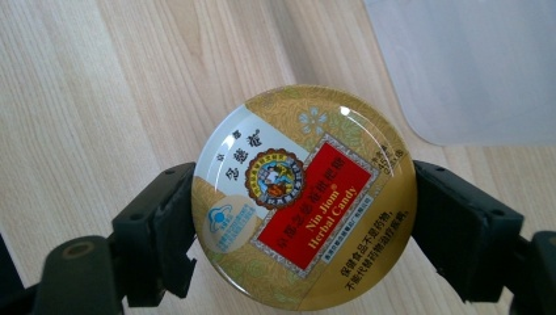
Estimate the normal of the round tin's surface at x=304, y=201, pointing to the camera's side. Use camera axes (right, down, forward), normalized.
[0.03, 0.09, -1.00]
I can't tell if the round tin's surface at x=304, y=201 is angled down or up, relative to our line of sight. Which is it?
Down.
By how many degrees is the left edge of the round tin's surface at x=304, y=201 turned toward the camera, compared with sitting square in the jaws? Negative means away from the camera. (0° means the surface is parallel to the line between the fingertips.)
1
